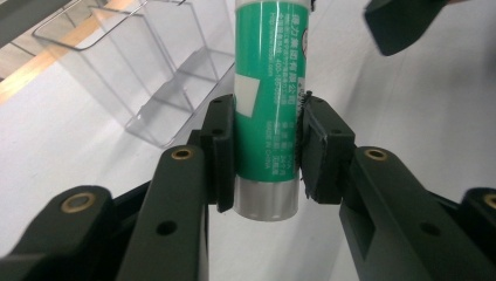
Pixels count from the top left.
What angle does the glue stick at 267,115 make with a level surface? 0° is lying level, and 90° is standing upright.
42 degrees.
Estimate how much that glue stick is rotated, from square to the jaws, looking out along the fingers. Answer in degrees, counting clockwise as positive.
2
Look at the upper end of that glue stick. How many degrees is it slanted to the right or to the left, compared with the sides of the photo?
2 degrees to the right.
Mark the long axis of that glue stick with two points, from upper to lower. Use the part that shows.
272,0 and 263,220
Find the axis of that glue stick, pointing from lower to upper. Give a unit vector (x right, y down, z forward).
[0.03, -0.99, -0.15]
